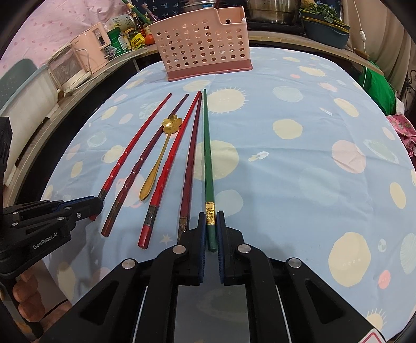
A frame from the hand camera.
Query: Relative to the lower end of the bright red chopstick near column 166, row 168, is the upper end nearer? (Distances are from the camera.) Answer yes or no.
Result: No
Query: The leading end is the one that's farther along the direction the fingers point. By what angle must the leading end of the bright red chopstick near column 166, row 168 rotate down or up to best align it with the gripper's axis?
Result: Turn it down by 43°
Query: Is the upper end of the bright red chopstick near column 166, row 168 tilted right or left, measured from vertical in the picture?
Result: Right
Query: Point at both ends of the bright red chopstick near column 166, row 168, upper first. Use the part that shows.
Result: column 199, row 91 and column 141, row 248
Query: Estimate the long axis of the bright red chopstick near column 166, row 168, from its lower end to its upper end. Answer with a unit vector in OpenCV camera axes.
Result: (0.17, -0.82, 0.55)
